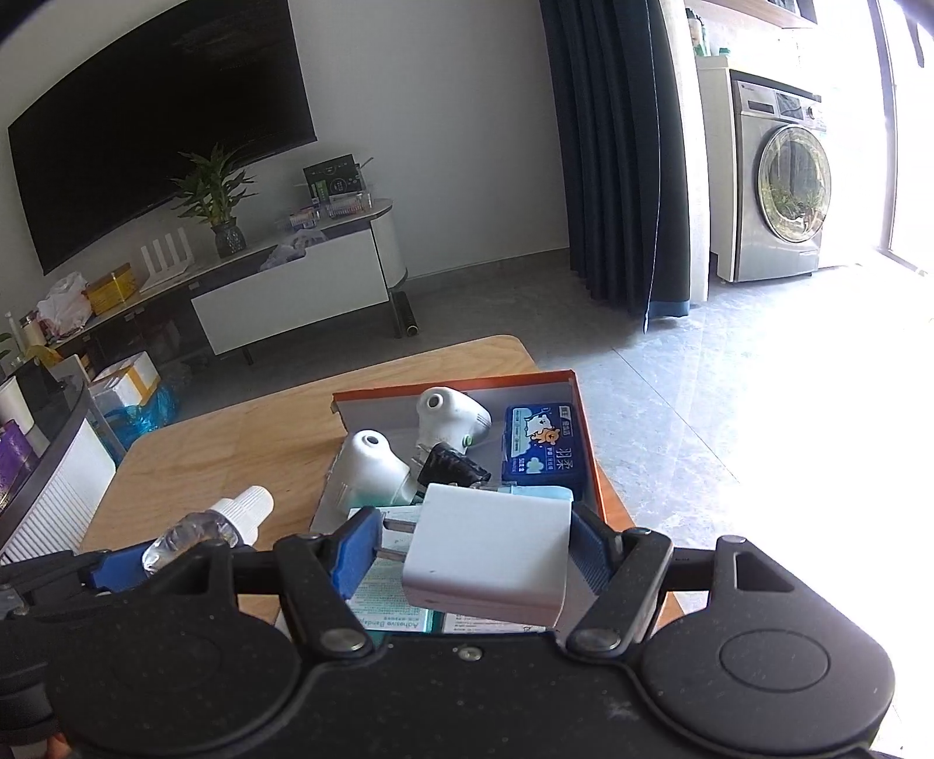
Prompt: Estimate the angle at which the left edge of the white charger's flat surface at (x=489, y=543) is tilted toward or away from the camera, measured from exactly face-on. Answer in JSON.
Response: {"direction": "away", "degrees": 1}

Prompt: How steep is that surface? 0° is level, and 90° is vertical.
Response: 11 degrees

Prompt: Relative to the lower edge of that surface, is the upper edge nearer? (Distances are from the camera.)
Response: No

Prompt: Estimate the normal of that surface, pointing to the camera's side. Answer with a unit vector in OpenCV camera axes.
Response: (-0.05, -0.73, -0.68)

